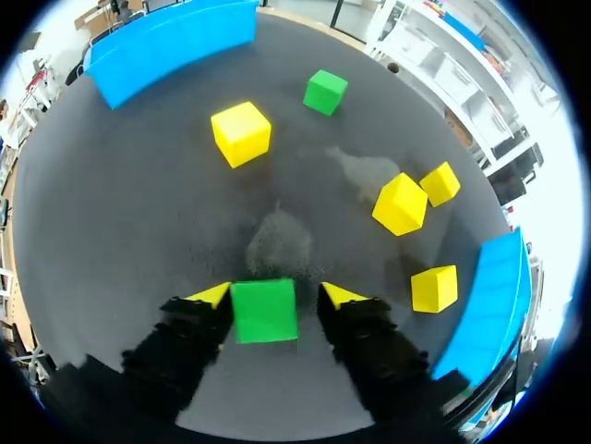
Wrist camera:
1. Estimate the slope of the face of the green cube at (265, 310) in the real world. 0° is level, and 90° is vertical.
2°.
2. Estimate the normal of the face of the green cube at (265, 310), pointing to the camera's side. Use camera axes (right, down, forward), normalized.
x=0.17, y=-0.22, z=-0.96
